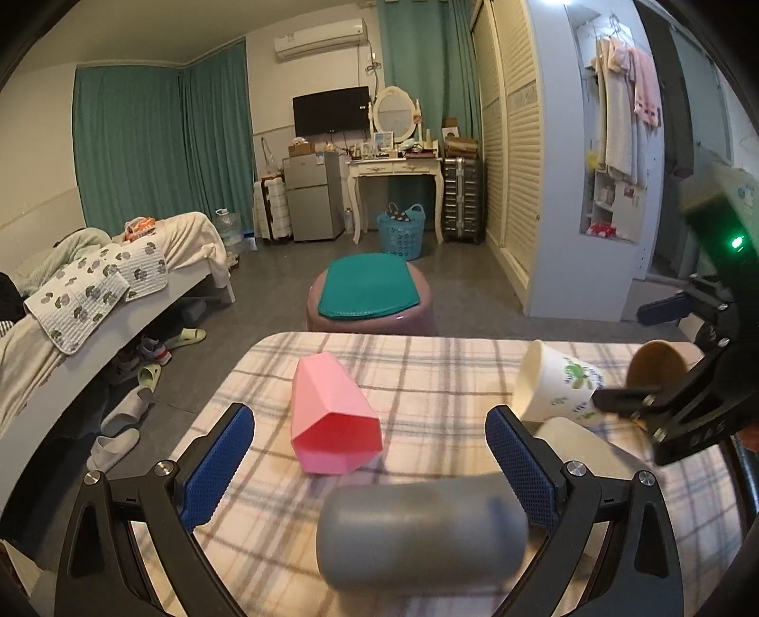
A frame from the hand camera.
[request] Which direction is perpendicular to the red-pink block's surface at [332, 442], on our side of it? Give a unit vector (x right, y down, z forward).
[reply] x=0.30, y=0.35, z=-0.89
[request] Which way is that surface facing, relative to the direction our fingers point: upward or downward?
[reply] Down
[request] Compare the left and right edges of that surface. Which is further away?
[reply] Right
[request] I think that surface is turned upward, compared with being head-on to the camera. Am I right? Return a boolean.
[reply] False
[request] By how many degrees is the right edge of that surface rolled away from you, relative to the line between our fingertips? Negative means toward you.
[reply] 15
